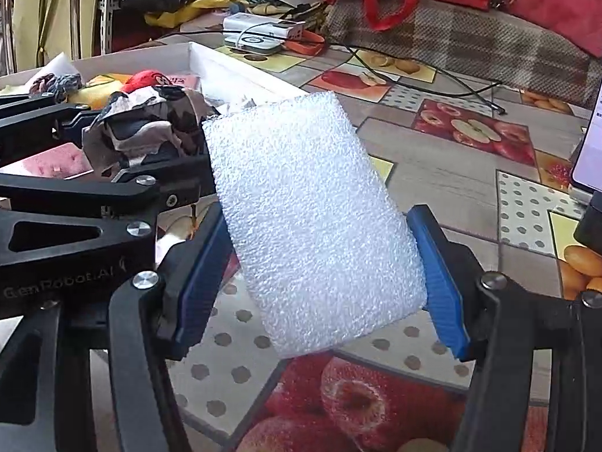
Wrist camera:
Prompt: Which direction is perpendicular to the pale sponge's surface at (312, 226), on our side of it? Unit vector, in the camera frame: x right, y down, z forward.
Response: (-0.07, -0.34, -0.94)

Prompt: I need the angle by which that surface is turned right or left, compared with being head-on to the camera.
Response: 3 deg left

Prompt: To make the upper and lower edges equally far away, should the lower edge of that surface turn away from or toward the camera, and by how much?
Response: turn it 20 deg away from the camera

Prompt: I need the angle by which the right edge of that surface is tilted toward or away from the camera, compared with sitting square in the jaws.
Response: 2 deg toward

